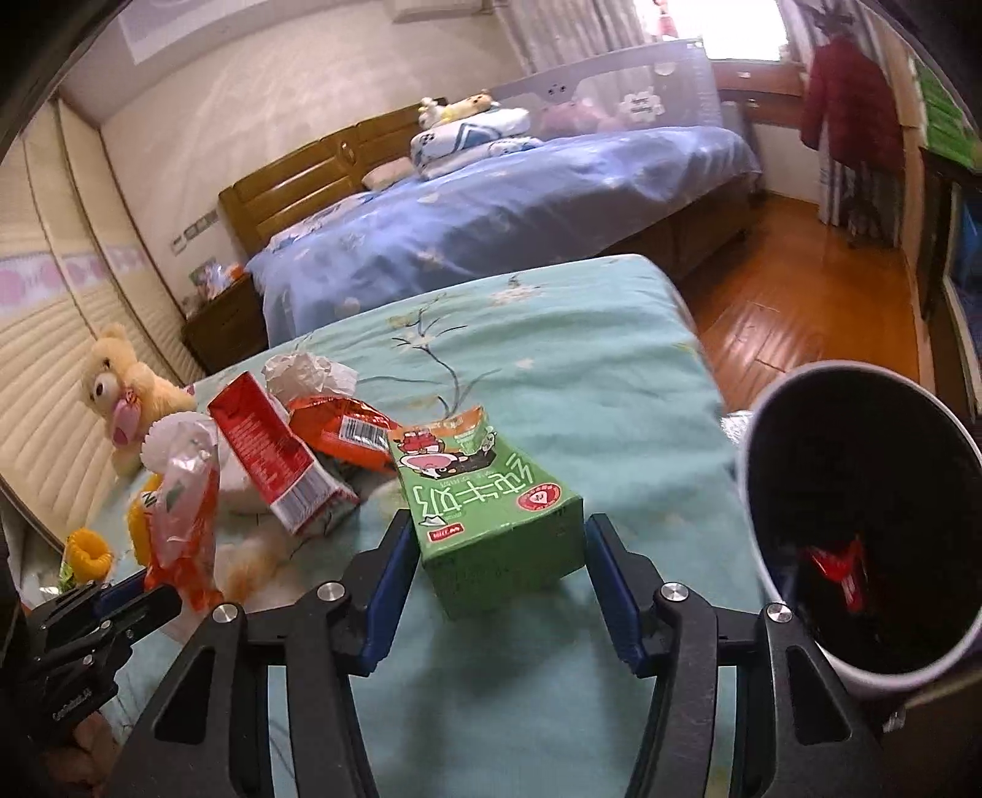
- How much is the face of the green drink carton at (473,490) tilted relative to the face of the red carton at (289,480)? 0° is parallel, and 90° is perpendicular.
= 41 degrees
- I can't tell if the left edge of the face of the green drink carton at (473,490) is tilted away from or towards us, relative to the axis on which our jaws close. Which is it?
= away from us
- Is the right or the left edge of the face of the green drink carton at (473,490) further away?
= the left edge
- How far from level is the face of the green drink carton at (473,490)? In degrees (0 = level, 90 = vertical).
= 19 degrees
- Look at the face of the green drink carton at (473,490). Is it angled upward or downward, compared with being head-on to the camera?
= upward
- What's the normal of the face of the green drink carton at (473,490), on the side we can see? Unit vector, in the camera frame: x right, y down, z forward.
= (-0.16, -0.90, -0.41)
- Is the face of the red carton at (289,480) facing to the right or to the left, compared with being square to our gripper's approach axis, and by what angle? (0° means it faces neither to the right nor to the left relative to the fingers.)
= to the right by 6 degrees
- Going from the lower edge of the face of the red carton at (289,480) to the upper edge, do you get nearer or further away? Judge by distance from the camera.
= further away
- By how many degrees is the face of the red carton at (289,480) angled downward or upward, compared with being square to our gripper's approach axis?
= upward by 38 degrees
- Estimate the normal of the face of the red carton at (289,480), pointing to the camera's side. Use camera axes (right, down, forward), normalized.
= (0.07, -0.44, -0.90)
